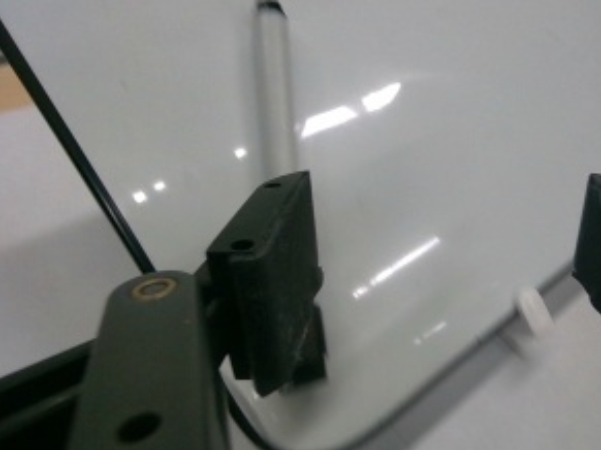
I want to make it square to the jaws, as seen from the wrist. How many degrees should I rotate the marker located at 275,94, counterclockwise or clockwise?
turn it 5° clockwise
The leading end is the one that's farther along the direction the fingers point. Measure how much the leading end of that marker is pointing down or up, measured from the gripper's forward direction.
71° up
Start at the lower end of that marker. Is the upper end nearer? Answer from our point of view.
no
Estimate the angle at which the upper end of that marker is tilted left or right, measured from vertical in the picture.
4° left
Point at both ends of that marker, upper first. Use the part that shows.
267,0 and 281,178
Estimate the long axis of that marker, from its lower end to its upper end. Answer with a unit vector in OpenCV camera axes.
x=-0.07, y=-0.99, z=0.10
